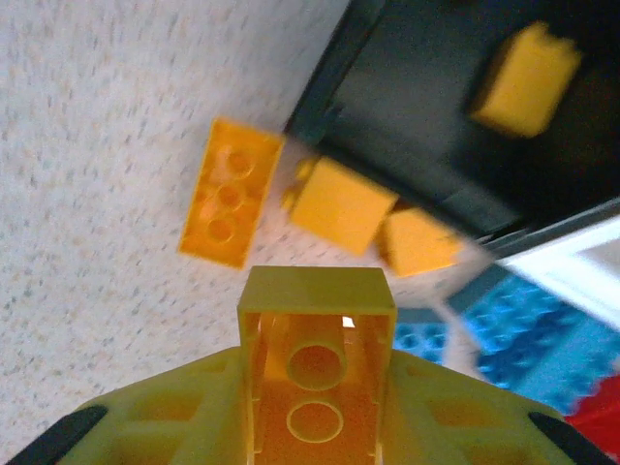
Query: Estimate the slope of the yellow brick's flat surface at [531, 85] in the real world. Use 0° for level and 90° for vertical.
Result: 3°
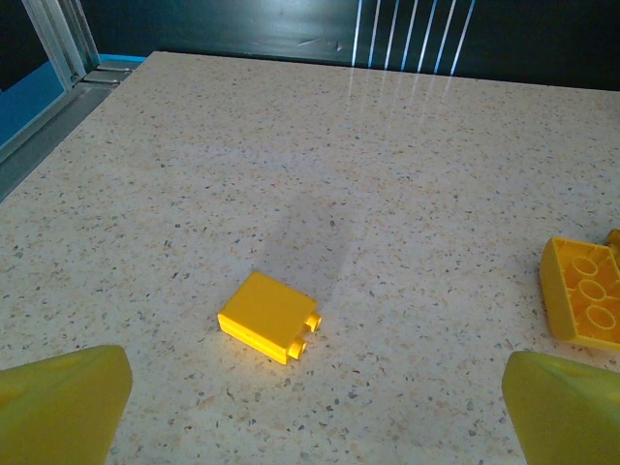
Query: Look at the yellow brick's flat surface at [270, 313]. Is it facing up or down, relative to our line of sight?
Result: up
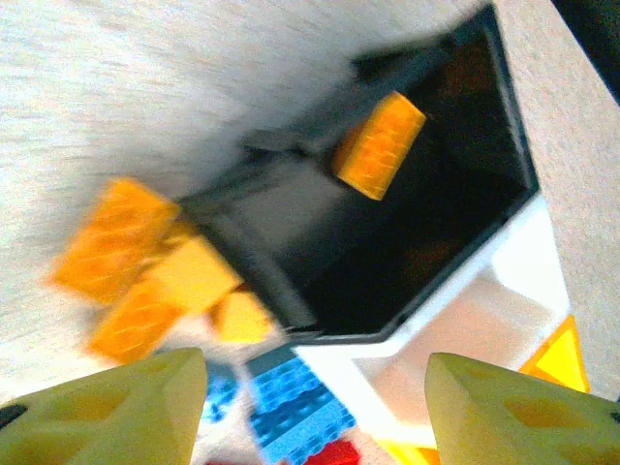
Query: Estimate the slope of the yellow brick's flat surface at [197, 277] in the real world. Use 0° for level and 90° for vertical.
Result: 1°
